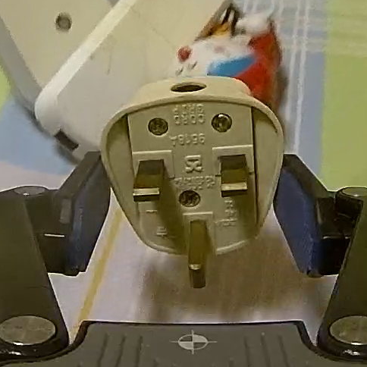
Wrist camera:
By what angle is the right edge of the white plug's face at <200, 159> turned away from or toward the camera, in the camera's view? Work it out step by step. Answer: Normal (right, down, forward): x=-0.02, y=0.34, z=-0.94
Result: 0°
